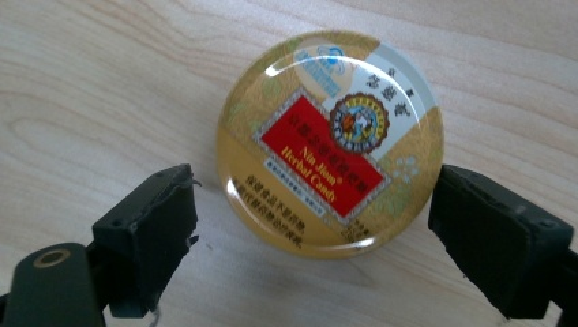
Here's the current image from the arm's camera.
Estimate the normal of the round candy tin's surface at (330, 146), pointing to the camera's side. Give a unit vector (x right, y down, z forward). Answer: (0.00, 0.15, -0.99)
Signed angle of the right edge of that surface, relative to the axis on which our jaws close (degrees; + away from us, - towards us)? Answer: 0
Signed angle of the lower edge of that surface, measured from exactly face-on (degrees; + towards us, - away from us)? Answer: -5
